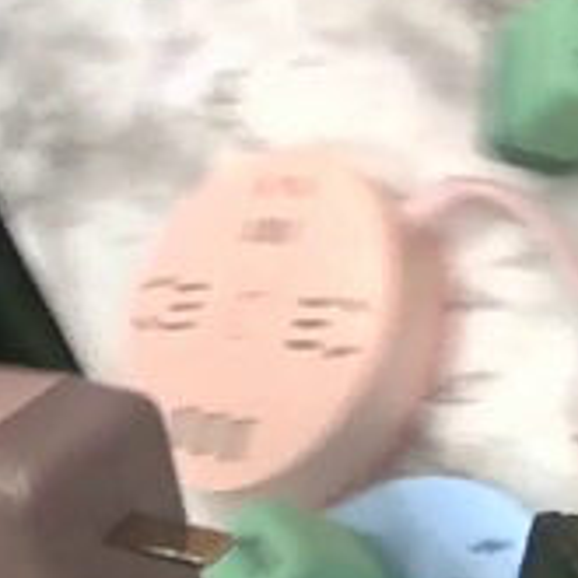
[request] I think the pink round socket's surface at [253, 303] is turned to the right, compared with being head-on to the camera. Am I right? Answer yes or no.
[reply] No
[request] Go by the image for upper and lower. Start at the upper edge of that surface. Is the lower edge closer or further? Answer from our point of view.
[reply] Closer
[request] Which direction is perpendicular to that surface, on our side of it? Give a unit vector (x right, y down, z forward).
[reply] [-0.64, -0.34, -0.69]
